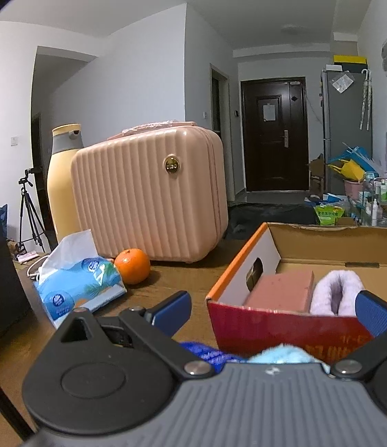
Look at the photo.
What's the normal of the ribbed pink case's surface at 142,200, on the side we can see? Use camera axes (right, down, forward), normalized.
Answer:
x=-0.37, y=0.31, z=-0.88
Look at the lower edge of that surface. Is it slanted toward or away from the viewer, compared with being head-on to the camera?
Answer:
away
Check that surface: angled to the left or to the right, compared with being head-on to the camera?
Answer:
left
